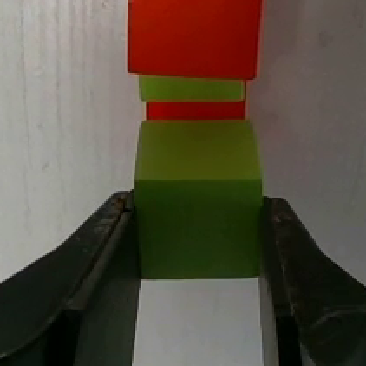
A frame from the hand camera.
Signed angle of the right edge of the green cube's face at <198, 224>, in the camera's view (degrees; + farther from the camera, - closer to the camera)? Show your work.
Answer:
Normal (right, down, forward): (-0.04, 0.50, -0.87)
Result: -1
